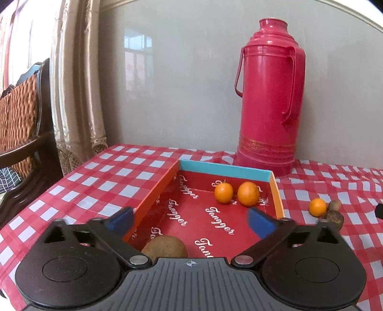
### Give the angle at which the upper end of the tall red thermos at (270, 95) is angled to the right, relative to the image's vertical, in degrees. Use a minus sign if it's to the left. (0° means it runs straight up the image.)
1

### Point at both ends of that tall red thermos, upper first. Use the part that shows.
(267, 17) and (264, 173)

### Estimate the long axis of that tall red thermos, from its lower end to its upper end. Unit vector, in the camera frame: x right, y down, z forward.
x=-0.04, y=-0.93, z=-0.37

